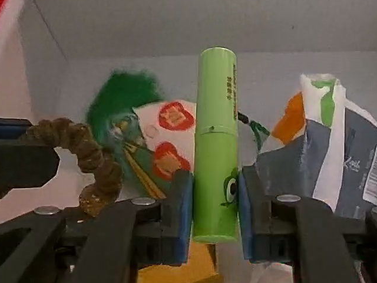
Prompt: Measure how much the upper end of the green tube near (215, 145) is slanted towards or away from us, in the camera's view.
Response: 32° away

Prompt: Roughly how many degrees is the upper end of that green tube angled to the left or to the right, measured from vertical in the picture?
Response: 1° right

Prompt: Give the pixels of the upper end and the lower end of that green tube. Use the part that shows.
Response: (217, 46) and (214, 243)

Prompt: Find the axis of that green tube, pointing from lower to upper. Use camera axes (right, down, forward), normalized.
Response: (0.04, -0.86, 0.50)

